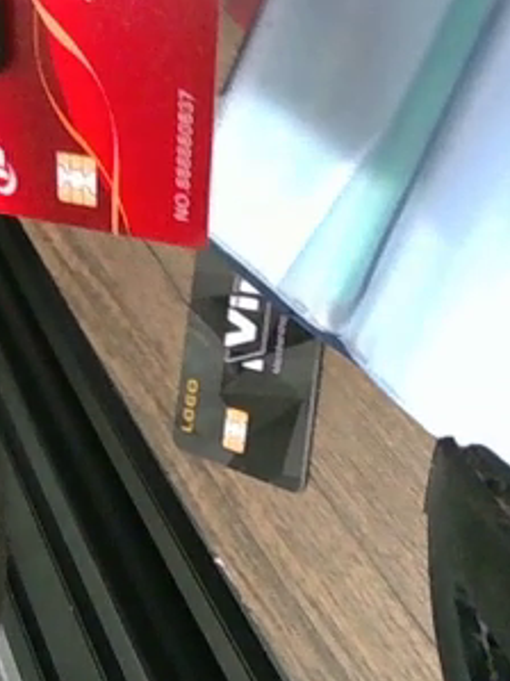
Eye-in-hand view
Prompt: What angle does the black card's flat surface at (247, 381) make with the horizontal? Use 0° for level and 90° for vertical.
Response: 1 degree

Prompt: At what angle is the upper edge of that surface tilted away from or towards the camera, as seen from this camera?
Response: Away from the camera by 2 degrees

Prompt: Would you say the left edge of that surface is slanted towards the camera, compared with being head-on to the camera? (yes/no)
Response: No

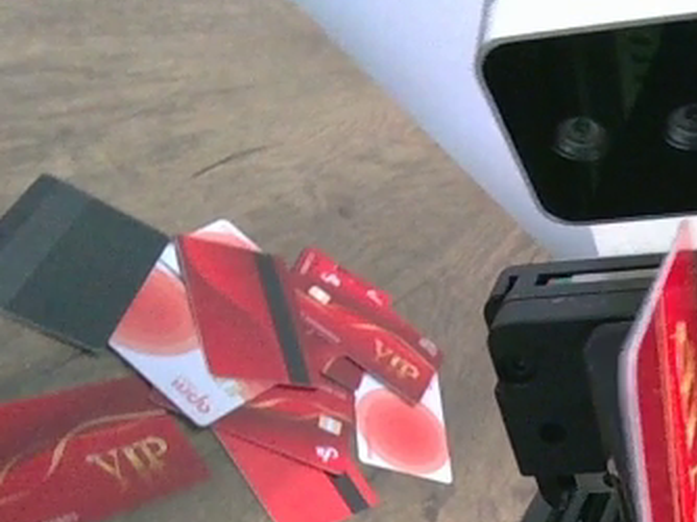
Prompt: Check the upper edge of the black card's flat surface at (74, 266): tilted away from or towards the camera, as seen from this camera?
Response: Away from the camera

